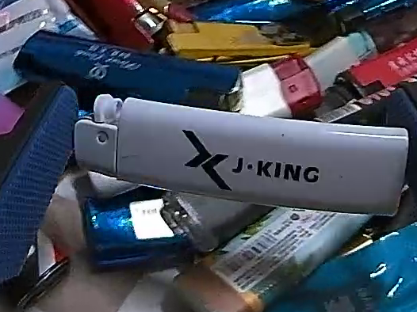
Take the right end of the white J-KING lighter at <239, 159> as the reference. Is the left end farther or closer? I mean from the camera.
Farther

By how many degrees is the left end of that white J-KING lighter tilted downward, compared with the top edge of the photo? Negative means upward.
-9

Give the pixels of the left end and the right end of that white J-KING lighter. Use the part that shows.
<75, 125> and <405, 178>

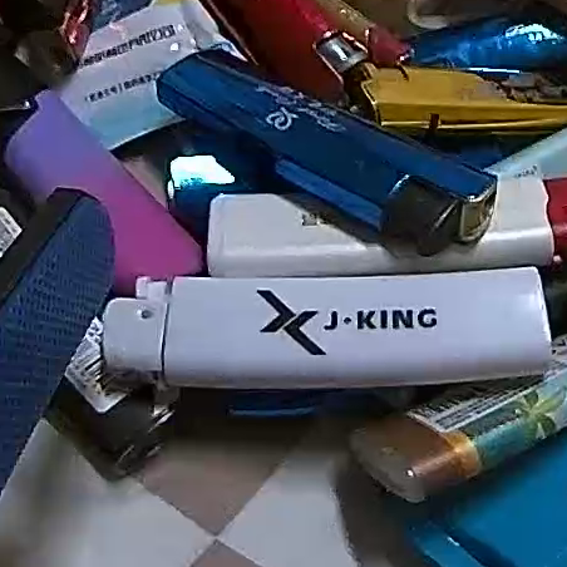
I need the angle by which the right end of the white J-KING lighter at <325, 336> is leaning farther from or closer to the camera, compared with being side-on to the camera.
Closer by 3 degrees

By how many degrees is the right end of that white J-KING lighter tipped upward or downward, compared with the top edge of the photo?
Up by 1 degree

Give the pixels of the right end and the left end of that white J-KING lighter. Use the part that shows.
<551, 320> and <101, 330>

